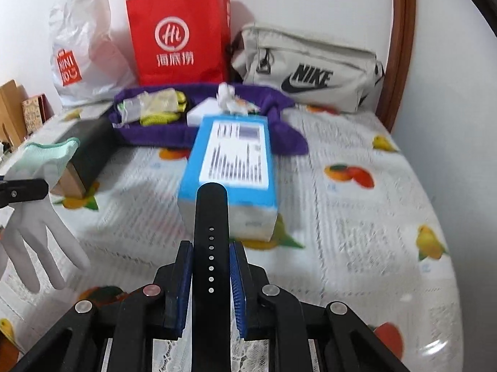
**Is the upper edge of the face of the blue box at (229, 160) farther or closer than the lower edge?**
Farther

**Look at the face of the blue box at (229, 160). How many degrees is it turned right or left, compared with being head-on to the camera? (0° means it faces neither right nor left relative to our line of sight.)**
2° right

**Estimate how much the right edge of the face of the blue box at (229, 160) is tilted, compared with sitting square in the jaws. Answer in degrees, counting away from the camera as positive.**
-2

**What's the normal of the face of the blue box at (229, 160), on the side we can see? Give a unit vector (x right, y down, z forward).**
[0.08, -0.69, -0.72]

